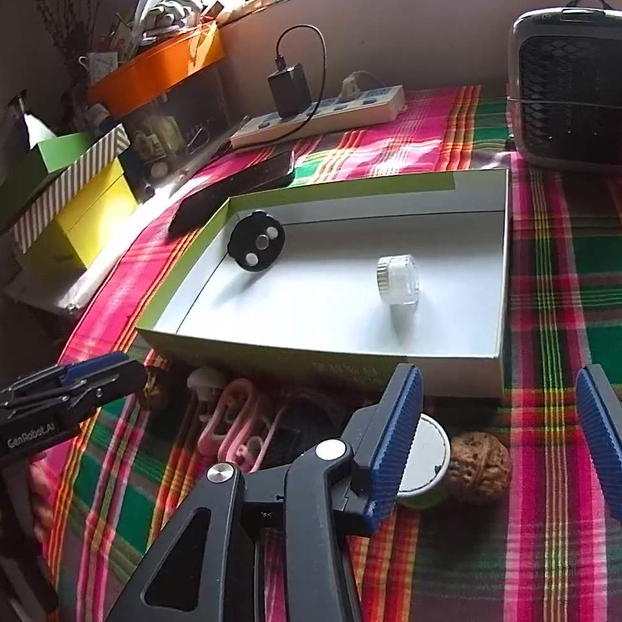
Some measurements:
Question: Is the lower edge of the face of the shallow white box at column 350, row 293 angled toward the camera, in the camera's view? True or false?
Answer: true

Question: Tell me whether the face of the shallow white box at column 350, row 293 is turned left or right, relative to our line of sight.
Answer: left

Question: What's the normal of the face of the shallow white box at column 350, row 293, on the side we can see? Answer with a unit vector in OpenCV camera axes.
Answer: x=-0.41, y=-0.63, z=-0.66

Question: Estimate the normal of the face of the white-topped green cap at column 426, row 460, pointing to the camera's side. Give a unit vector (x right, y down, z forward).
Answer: x=-0.39, y=-0.58, z=-0.71

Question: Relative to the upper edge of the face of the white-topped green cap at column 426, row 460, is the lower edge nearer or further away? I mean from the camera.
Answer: nearer

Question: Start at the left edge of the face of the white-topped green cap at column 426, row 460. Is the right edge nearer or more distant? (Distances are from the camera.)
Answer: nearer

